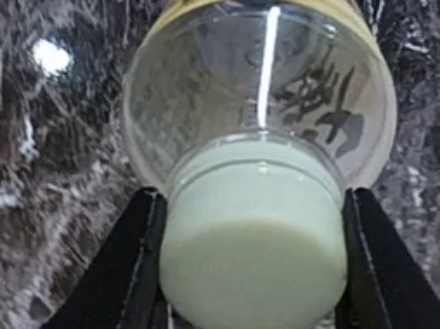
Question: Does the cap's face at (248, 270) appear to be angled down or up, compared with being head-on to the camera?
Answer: Down

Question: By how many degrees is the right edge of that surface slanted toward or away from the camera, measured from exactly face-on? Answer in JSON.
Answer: {"direction": "none", "degrees": 0}

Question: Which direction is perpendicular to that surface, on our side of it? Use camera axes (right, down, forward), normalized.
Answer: [-0.05, 0.43, -0.90]

